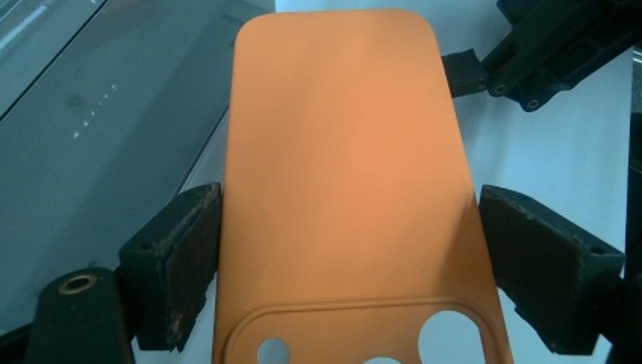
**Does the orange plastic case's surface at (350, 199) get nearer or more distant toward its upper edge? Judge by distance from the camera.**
More distant.

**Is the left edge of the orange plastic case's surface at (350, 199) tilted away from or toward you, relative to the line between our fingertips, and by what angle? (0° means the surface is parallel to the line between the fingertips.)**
0 degrees.

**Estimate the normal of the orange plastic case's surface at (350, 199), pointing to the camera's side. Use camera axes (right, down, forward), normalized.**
x=0.00, y=-0.40, z=-0.92

